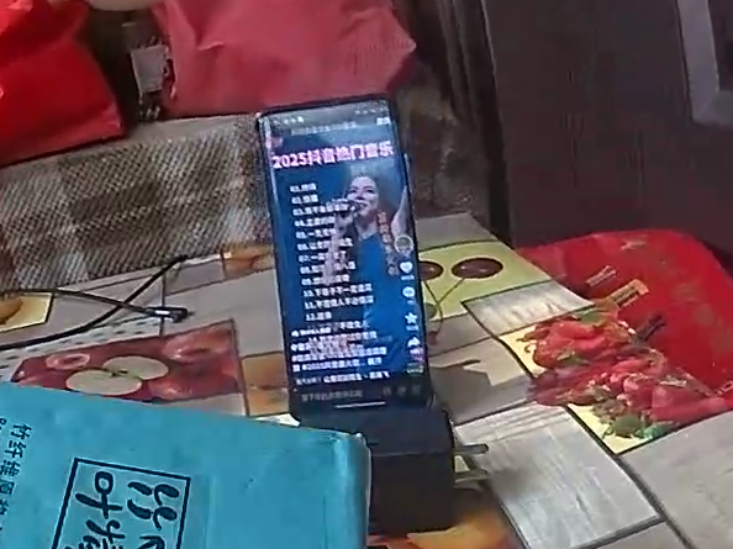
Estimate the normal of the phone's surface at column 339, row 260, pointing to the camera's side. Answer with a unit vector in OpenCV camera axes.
[-0.01, -0.01, -1.00]
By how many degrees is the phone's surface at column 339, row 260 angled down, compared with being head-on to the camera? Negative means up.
-1
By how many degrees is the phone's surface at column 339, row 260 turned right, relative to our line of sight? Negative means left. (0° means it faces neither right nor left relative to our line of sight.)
-3
